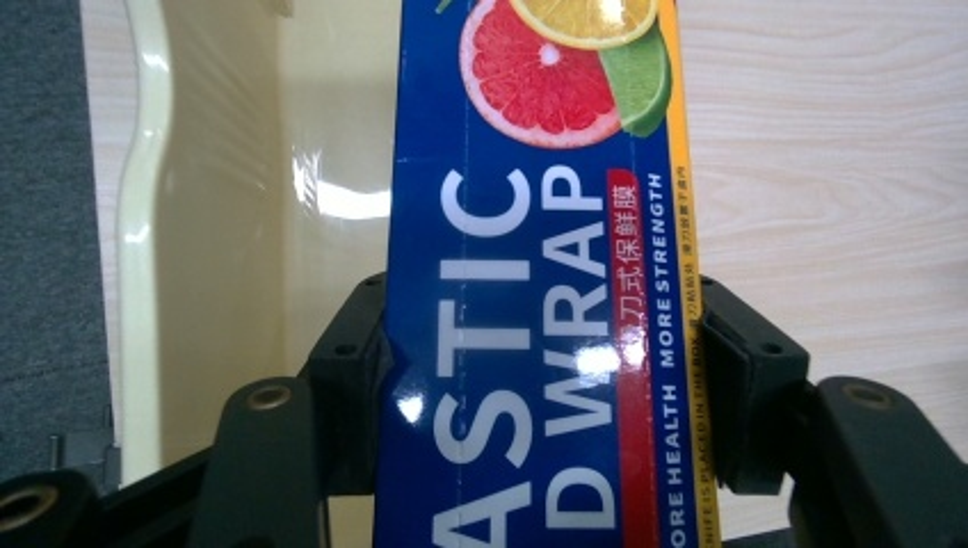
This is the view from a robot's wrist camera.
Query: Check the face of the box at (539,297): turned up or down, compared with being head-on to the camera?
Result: Up.
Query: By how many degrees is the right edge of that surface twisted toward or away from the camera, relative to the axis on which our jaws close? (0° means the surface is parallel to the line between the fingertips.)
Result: 2° away.
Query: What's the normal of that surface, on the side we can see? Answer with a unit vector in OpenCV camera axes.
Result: [0.04, -0.21, -0.98]
